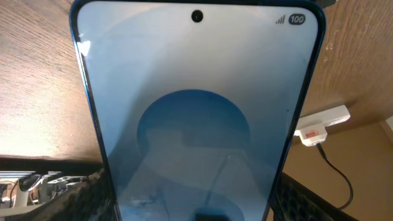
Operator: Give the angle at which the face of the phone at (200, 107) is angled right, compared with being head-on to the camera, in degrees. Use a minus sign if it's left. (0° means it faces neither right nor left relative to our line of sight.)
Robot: 0
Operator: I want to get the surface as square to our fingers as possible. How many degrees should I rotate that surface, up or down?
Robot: 0 degrees
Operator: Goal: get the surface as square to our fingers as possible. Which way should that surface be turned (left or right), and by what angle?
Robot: Turn it 1 degree right
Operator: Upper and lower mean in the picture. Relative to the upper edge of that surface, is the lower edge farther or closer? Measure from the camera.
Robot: Farther
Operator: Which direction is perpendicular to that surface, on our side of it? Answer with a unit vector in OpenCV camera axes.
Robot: [-0.03, 0.43, -0.90]
